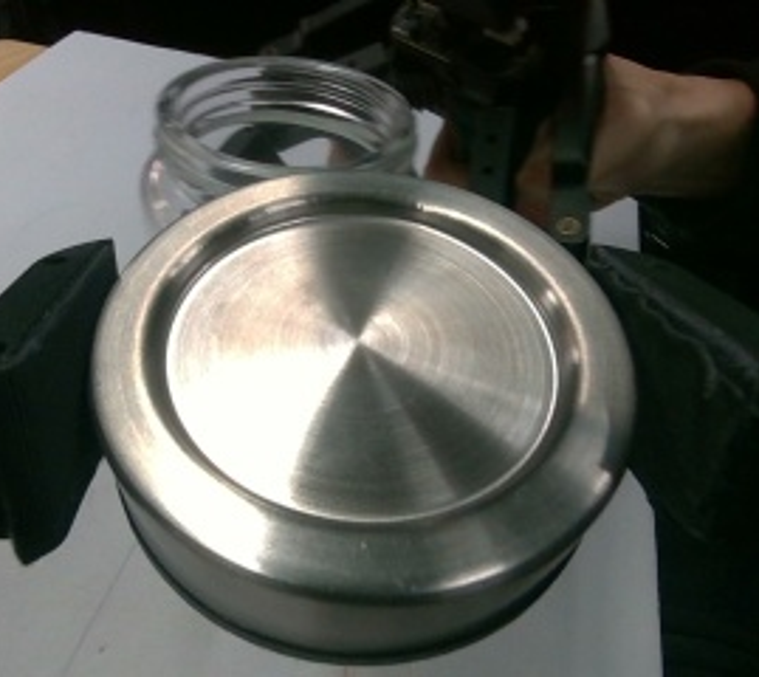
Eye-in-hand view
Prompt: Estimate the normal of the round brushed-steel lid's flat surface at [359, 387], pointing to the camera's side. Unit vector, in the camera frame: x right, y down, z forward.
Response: (0.09, -0.60, -0.80)

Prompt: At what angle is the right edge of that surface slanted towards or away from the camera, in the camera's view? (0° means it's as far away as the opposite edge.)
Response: away from the camera by 5°

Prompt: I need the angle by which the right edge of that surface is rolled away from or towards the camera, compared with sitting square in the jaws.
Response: 0°

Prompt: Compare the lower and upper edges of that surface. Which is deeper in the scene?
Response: the upper edge

